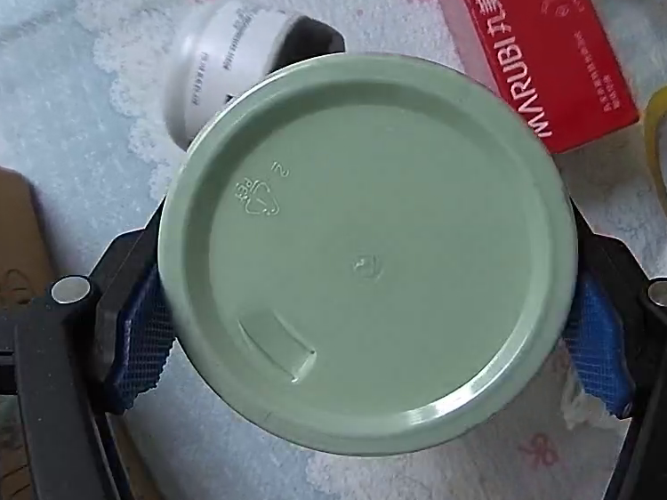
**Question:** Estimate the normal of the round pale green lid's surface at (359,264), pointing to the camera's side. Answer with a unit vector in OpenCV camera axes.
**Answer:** [-0.12, 0.08, -0.99]

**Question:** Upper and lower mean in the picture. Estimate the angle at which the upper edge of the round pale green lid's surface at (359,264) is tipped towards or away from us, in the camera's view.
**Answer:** 6° towards.

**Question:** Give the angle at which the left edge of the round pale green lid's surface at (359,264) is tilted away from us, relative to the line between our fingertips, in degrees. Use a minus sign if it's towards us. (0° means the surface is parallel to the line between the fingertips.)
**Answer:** 4

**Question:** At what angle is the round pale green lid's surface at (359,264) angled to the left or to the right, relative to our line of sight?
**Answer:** 4° left.

